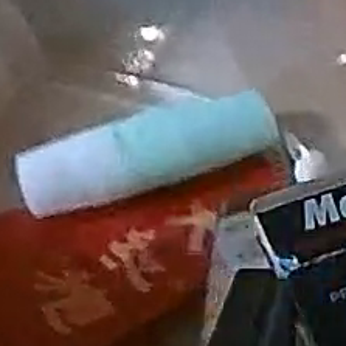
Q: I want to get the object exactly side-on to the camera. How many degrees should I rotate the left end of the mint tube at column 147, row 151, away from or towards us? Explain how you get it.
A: Ends: left column 18, row 191; right column 276, row 111
Axis, right to left (right, down, forward): x=-0.95, y=0.30, z=-0.07
Result: Turn it away from us by 3 deg
